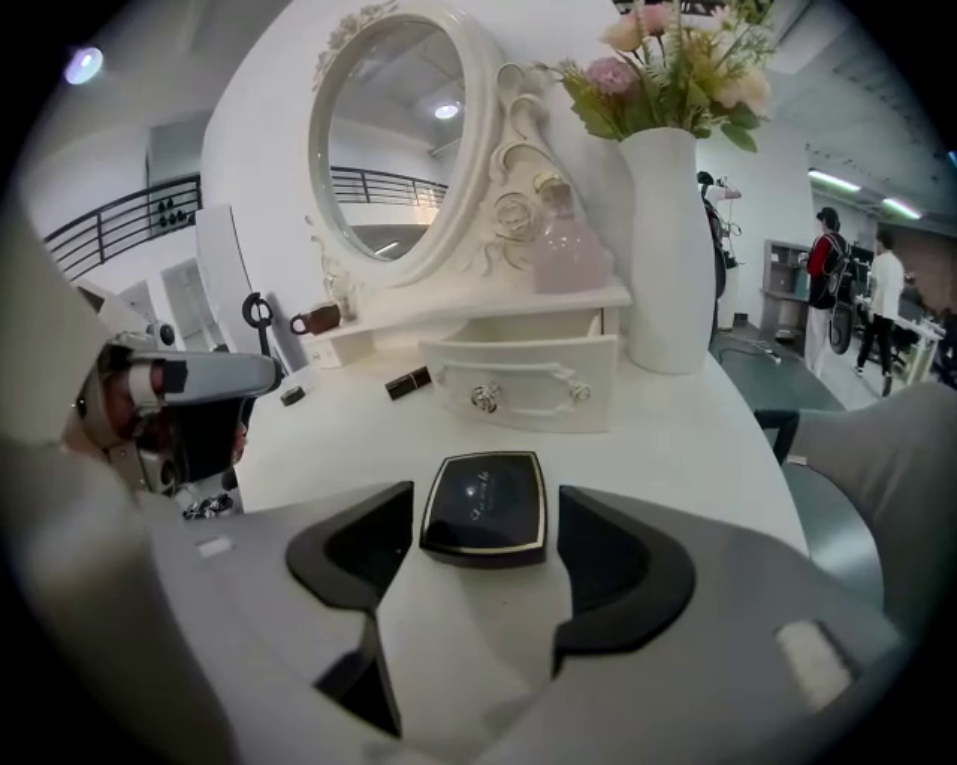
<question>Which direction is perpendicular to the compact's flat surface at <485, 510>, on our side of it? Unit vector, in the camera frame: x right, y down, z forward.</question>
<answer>[-0.20, -0.85, -0.48]</answer>
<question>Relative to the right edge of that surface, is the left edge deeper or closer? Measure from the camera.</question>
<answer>deeper</answer>
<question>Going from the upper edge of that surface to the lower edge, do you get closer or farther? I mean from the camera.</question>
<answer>closer</answer>
